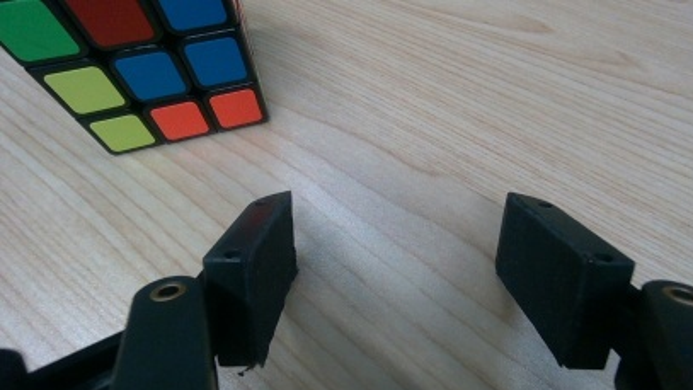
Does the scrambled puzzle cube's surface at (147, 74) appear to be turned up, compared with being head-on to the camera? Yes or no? No.
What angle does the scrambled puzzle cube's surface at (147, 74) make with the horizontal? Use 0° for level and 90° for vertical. 88 degrees.
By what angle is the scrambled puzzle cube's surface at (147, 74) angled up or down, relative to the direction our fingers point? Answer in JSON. {"direction": "down", "degrees": 41}
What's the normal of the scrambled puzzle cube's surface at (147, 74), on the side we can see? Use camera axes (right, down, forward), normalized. [0.25, 0.81, -0.54]
